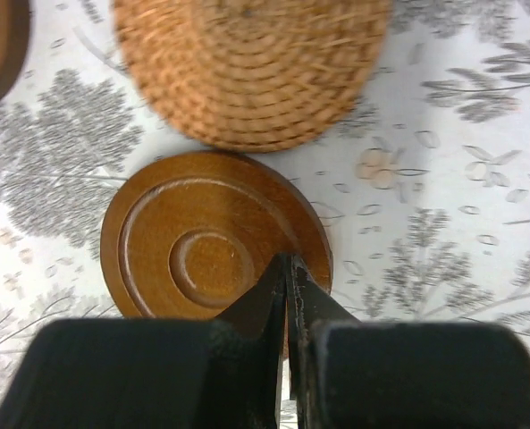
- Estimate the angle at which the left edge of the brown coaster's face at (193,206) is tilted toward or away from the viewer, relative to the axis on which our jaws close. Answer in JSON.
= {"direction": "away", "degrees": 9}
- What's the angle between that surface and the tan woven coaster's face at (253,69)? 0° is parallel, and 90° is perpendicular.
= 2°.
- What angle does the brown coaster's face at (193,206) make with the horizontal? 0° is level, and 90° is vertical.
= 2°.
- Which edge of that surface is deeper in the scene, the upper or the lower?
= Lower.
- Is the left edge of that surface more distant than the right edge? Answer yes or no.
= Yes.
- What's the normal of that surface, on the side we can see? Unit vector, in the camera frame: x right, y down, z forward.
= (-0.22, 0.25, -0.94)
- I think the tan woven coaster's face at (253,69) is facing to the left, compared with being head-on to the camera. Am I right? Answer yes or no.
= Yes.
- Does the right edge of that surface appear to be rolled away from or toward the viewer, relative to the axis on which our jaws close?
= Toward.
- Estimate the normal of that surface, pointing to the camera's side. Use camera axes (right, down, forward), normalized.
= (-0.24, 0.28, -0.93)
